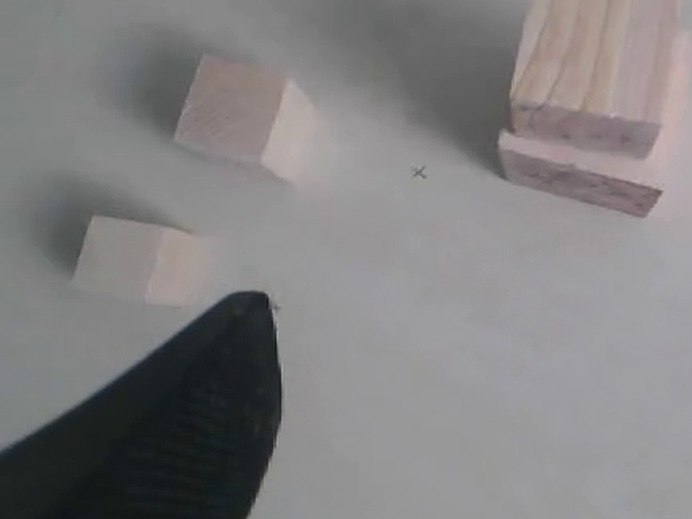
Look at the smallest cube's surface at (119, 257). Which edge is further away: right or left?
the left edge

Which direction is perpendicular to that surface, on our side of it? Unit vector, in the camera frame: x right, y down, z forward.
x=-0.27, y=-0.09, z=-0.96

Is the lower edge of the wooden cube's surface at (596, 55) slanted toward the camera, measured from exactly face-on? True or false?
true

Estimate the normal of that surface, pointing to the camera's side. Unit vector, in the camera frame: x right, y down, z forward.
x=-0.27, y=-0.17, z=-0.95

